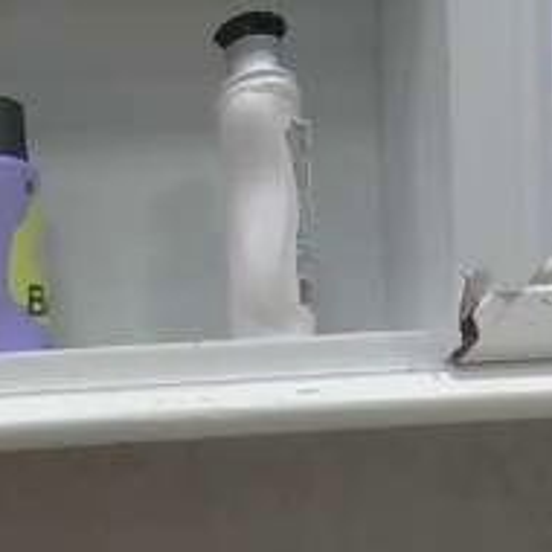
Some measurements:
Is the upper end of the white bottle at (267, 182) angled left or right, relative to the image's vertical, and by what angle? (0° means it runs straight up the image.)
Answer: left by 3 degrees
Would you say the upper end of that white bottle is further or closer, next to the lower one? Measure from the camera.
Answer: further
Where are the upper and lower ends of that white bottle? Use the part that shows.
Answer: (257, 11) and (275, 336)
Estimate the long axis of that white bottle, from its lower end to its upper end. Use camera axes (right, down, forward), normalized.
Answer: (-0.08, -0.96, 0.28)
